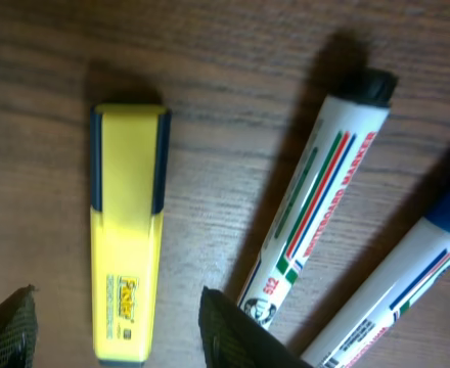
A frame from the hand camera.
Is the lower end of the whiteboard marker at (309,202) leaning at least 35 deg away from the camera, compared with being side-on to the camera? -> no
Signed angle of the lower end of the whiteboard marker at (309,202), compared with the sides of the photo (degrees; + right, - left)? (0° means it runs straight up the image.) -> -25
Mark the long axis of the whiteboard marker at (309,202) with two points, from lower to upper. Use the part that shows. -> (254,321) and (371,69)
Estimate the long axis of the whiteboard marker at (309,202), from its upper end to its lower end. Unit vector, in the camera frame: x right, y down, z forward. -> [-0.27, 0.88, 0.40]
